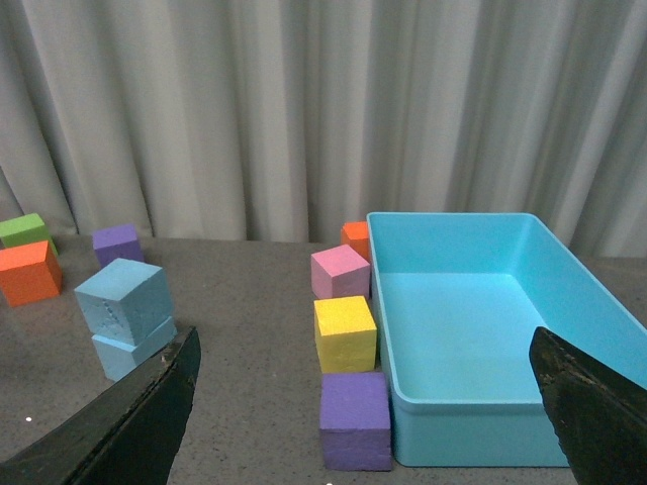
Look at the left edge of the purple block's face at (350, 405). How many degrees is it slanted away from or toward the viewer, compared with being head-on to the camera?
away by 2 deg
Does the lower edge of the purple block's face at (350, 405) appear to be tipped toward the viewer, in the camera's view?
yes
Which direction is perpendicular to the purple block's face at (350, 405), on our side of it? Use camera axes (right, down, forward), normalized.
(-0.07, -0.88, -0.48)
